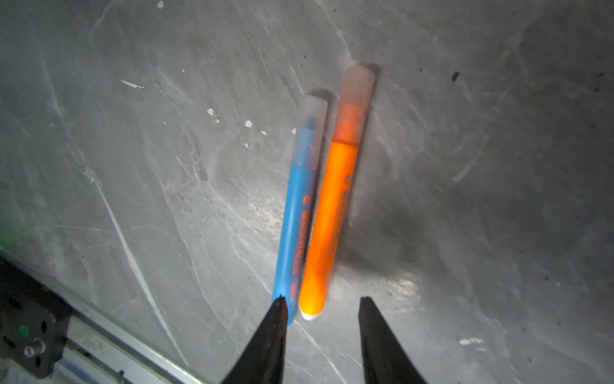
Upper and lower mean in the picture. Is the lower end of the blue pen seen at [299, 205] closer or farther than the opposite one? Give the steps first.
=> Ends: lower [282, 325]; upper [315, 96]
Axis, upper to lower (right, down, forward): (-0.15, 0.97, 0.17)
Result: Farther.
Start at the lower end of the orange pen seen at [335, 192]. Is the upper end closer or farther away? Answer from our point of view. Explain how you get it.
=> Ends: upper [363, 66]; lower [307, 319]
Axis, lower to upper (right, down, forward): (0.21, -0.96, -0.17)
Result: Closer.
